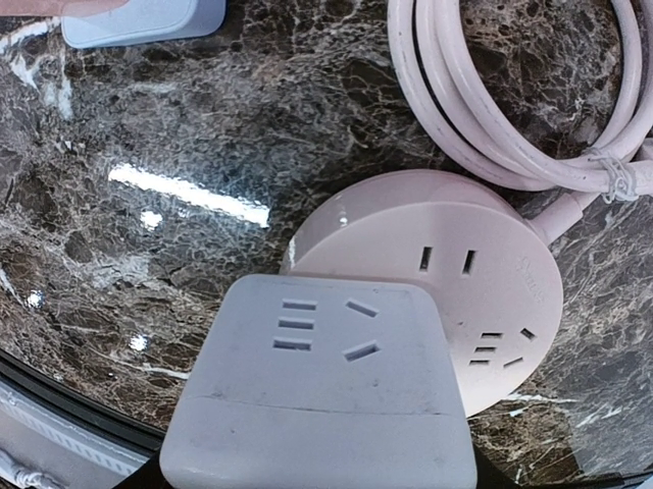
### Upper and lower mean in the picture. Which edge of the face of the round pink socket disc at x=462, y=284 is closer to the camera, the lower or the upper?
the upper edge

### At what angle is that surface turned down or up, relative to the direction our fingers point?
2 degrees down

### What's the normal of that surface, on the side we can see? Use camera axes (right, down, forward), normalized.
[-0.05, 0.46, -0.89]

